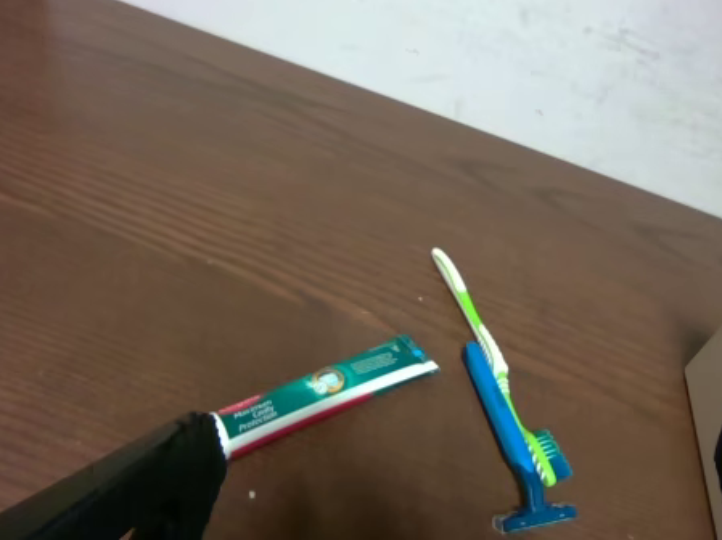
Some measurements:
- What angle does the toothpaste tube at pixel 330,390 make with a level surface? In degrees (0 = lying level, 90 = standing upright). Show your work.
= Ends: right 429,346; left 219,440
Axis, left to right (right, down, forward): [0.78, -0.20, 0.60]
Up: [0.18, -0.73, -0.65]
Result: 6°.
